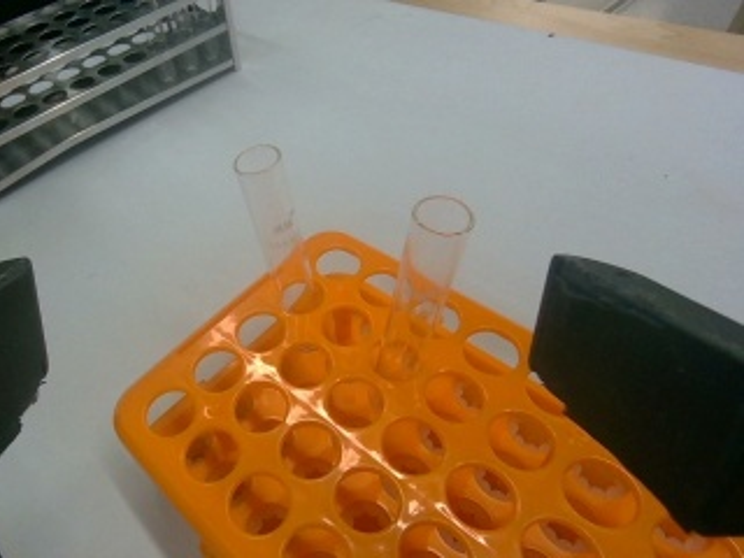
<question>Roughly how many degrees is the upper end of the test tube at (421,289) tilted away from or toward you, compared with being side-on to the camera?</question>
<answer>55 degrees toward</answer>
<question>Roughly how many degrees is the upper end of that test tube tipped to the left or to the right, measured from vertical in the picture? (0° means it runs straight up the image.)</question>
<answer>19 degrees right</answer>
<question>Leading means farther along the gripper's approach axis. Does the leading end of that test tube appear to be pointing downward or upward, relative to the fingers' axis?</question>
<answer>Down</answer>
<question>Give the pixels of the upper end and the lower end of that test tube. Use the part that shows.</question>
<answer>(452,198) and (391,378)</answer>
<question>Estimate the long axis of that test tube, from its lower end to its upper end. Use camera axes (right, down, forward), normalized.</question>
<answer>[0.12, -0.60, -0.79]</answer>
